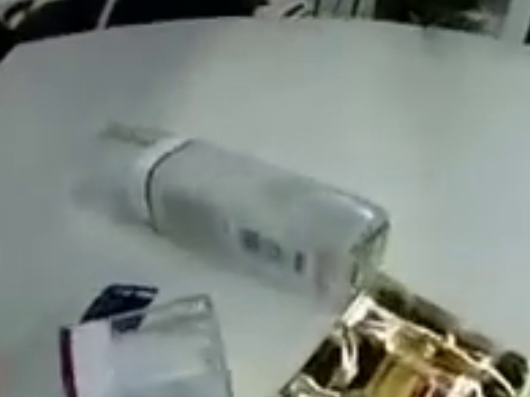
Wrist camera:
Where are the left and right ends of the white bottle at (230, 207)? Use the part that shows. (84, 153) and (373, 270)
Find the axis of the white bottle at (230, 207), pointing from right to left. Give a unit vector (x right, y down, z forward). (-0.82, -0.35, 0.46)
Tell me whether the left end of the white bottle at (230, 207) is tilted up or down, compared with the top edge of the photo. up
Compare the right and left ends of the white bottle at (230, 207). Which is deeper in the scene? left
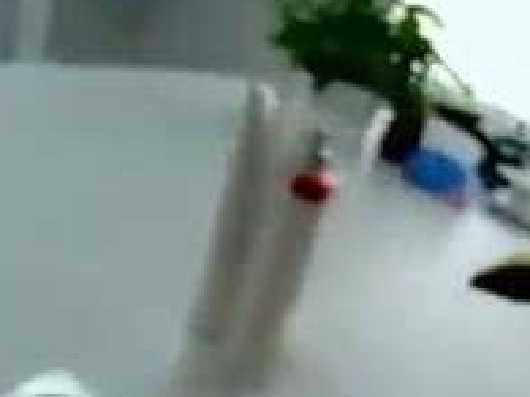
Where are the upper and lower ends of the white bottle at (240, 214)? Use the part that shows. (266, 85) and (208, 342)
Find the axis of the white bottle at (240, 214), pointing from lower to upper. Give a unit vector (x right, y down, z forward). (0.23, -0.90, -0.36)
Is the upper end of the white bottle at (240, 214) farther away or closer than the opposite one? closer
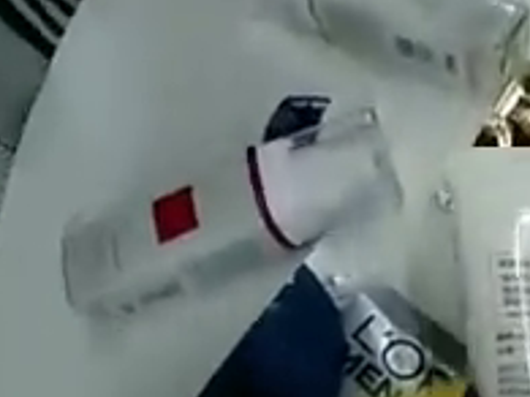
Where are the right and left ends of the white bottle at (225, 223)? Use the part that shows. (391, 156) and (66, 293)
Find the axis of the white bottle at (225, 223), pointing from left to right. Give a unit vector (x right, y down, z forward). (0.92, -0.36, -0.18)
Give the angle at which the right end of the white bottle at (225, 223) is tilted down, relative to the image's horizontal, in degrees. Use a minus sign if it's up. -23
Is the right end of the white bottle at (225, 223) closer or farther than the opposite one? closer
